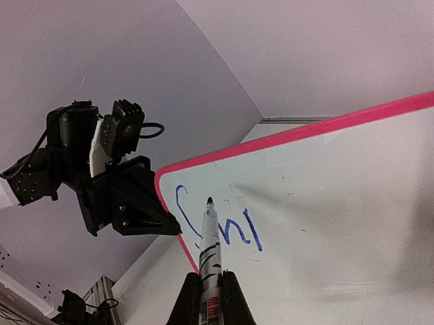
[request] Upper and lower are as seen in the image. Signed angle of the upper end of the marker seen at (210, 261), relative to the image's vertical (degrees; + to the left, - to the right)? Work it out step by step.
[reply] Ends: upper (211, 197); lower (210, 324)
Result: -1
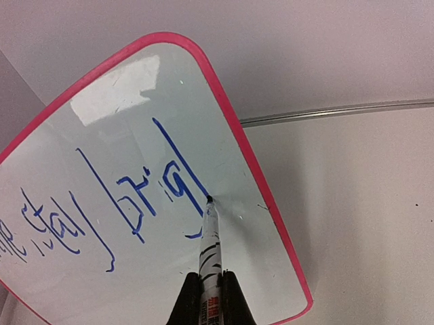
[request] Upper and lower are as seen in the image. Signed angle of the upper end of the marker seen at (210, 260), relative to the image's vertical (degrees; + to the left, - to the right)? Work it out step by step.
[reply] Ends: upper (210, 196); lower (210, 324)
Result: 0
